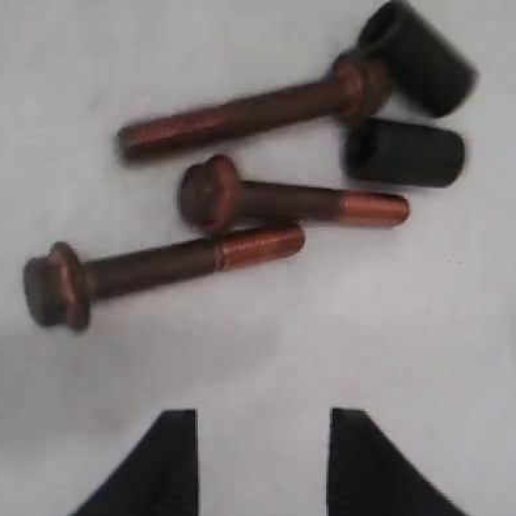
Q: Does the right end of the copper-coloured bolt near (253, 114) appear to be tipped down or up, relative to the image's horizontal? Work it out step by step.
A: Ends: right (390, 79); left (120, 147)
Result: Up
